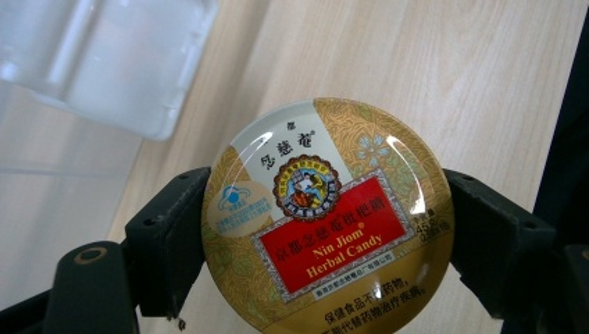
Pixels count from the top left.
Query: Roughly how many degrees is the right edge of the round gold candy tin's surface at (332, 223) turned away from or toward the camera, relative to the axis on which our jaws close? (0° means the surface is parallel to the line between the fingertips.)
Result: Toward by 1°
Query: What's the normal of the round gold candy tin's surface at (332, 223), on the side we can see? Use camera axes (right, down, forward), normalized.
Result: [-0.03, -0.02, -1.00]
